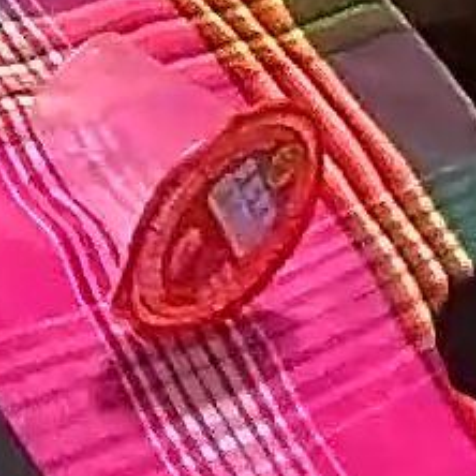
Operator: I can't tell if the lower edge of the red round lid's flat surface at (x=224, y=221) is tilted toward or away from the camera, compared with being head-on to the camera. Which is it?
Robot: away
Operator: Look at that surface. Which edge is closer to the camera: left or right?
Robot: left
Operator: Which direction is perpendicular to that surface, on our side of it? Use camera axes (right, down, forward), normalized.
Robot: [0.67, 0.56, -0.49]
